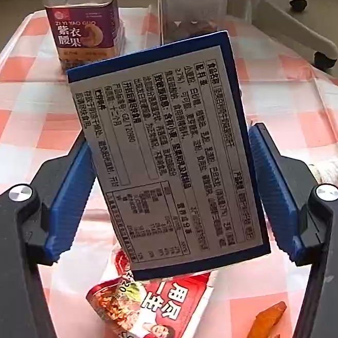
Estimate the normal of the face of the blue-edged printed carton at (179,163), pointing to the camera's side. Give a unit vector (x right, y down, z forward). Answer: [-0.06, 0.30, -0.95]
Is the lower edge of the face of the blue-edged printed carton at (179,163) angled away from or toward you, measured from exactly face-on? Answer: away from me
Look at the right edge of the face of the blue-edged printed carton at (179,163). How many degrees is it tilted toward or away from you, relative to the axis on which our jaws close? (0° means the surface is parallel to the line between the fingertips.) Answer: toward me by 3 degrees
